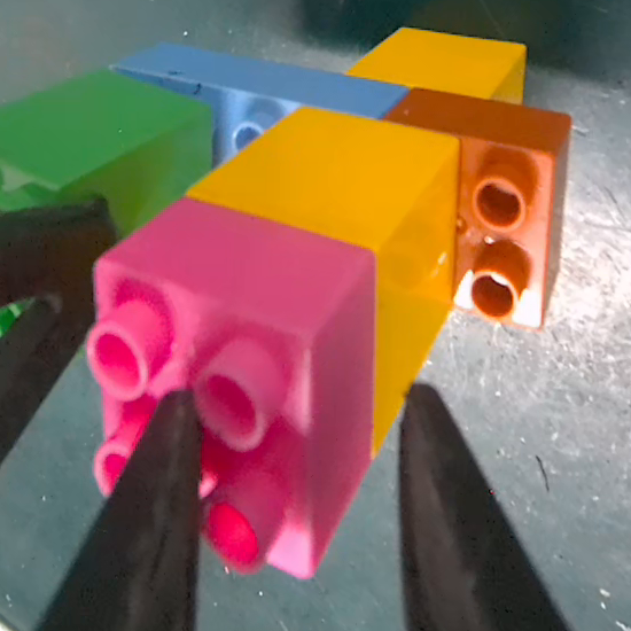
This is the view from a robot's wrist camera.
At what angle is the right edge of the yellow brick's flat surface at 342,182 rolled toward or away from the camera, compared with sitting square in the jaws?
1° away.

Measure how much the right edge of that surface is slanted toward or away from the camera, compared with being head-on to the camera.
6° away.

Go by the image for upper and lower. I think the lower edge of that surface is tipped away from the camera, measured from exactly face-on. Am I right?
No.

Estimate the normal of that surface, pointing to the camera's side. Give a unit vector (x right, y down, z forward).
x=0.04, y=-0.80, z=-0.60

